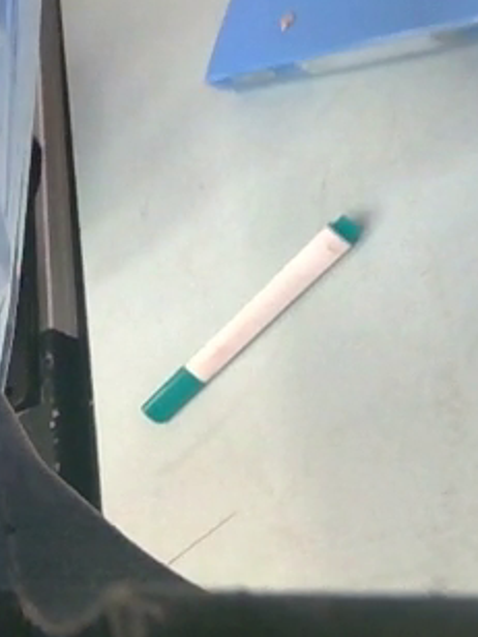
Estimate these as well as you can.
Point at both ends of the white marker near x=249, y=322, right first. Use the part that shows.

x=354, y=220 and x=150, y=419

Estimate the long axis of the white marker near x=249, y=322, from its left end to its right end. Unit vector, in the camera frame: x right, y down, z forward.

[0.67, -0.69, -0.25]

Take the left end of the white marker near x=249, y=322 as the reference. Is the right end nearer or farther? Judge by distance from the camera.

Nearer

